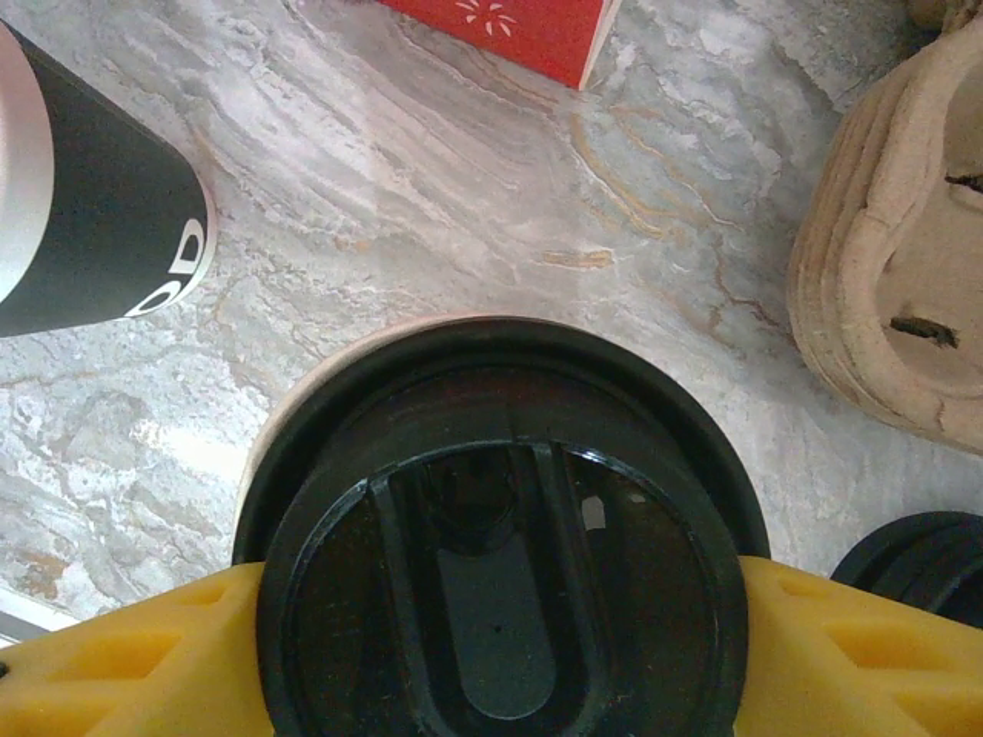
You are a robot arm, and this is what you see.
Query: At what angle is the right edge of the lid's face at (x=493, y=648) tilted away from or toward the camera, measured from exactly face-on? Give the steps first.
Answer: Normal (right, down, forward): (0.04, 0.04, -1.00)
Result: Away by 3 degrees
